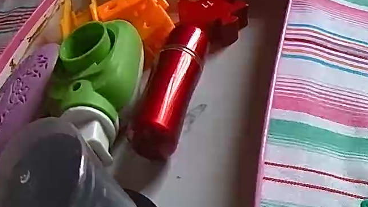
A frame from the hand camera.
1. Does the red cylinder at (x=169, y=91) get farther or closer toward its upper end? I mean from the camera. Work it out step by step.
Ends: upper (x=194, y=26); lower (x=150, y=159)
Axis, lower to upper (right, down, forward): x=0.24, y=-0.80, z=0.55
Result: Farther
